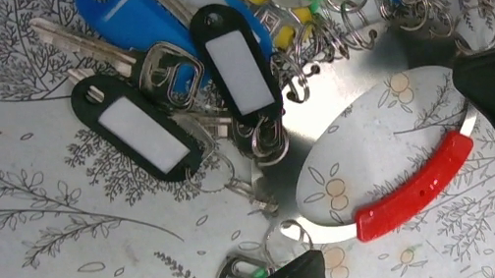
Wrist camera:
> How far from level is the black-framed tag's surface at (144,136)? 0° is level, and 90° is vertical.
14°
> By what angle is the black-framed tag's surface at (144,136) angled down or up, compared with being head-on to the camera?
down by 15°
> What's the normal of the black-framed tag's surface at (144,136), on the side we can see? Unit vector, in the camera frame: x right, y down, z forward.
x=-0.09, y=0.24, z=-0.97
